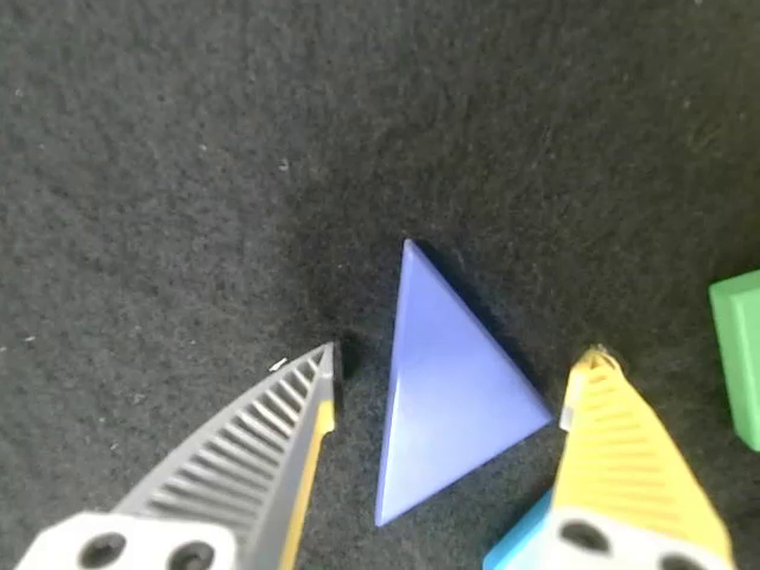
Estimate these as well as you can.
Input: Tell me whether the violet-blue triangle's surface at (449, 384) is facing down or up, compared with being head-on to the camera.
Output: Down.
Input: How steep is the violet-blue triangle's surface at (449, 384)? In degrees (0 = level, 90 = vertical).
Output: 4°.
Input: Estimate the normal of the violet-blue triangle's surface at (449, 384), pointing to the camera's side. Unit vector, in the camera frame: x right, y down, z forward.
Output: x=0.00, y=0.29, z=-0.96
